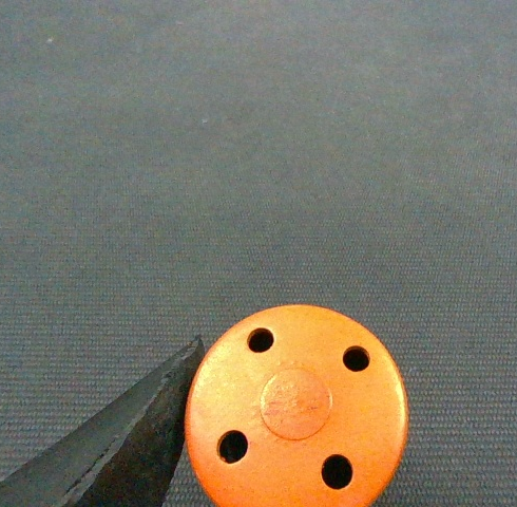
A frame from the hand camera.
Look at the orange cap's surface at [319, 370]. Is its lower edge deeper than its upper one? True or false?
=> False.
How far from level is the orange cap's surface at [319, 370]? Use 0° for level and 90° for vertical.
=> 6°.
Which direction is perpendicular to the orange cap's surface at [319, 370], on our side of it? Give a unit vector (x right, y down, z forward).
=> x=-0.15, y=-0.55, z=-0.82
